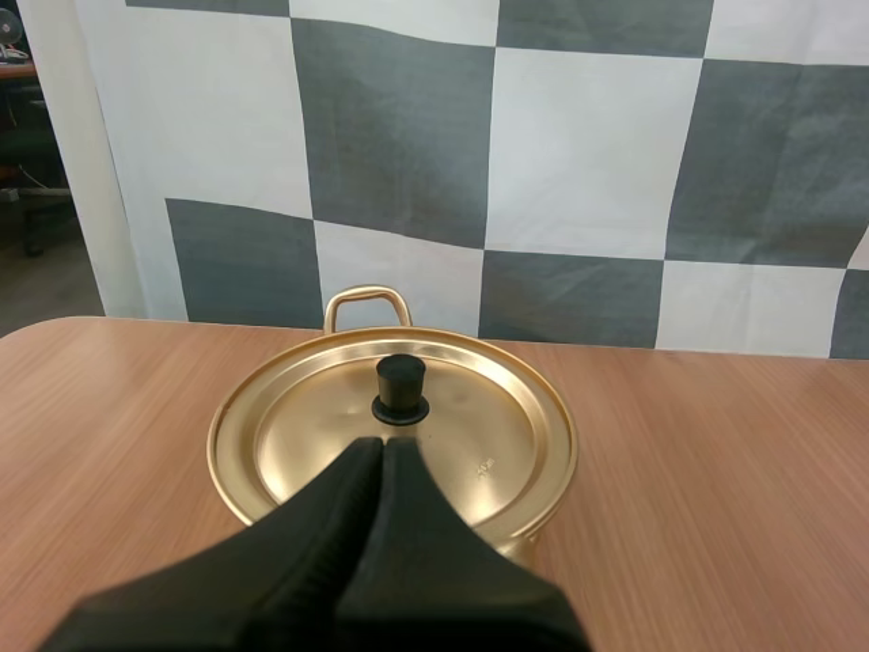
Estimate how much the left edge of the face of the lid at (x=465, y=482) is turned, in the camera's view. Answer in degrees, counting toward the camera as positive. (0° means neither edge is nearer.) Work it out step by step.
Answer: Normal (right, down, forward): x=0.05, y=-0.90, z=-0.44
Result: 6
